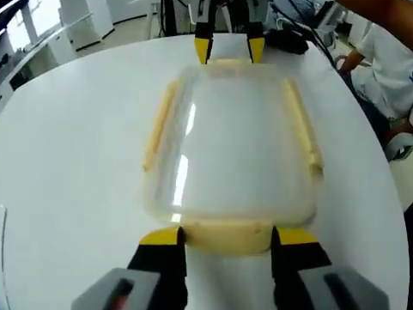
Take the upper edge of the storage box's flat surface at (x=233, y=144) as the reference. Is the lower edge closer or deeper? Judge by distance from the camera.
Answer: Closer.
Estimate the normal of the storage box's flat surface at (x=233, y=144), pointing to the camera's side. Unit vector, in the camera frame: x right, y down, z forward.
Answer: [-0.09, -0.53, -0.84]
